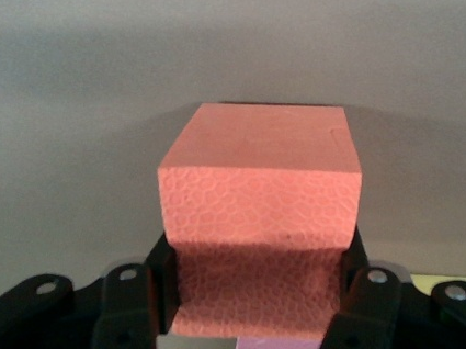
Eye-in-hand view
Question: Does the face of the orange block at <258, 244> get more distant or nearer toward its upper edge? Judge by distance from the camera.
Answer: nearer

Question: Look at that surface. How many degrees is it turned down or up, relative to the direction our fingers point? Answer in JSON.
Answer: {"direction": "down", "degrees": 12}

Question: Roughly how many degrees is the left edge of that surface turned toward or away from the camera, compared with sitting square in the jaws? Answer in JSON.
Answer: {"direction": "away", "degrees": 1}

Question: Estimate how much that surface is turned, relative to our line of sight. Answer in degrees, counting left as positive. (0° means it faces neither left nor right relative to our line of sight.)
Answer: 6

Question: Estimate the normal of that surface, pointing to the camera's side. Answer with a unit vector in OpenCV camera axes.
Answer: [-0.14, 0.46, -0.88]

